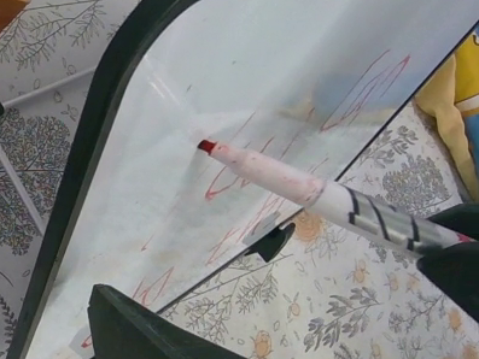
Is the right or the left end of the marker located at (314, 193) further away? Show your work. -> Ends: right (458, 256); left (199, 142)
Axis, left to right (right, down, forward): (0.88, 0.46, 0.10)
Result: right
